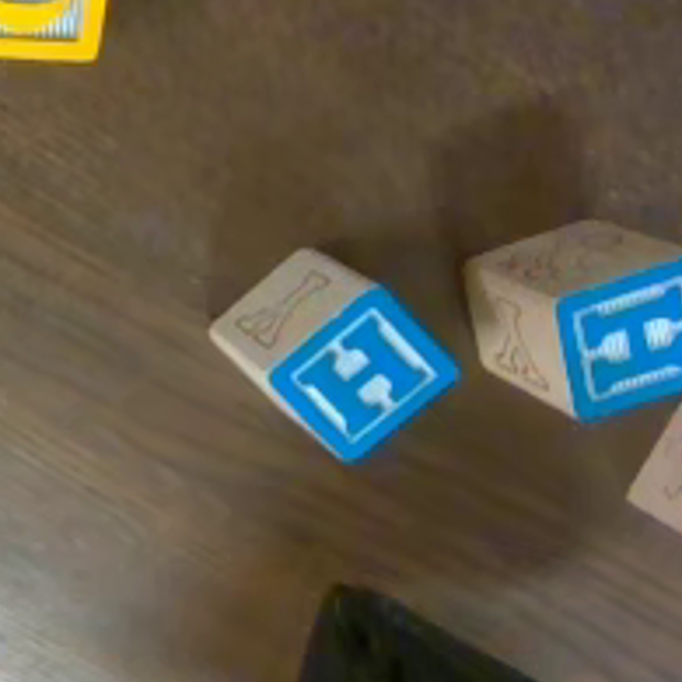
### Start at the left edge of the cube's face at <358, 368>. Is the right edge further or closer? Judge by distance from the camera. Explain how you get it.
Normal (right, down, forward): (0.43, 0.32, -0.84)
Result: further

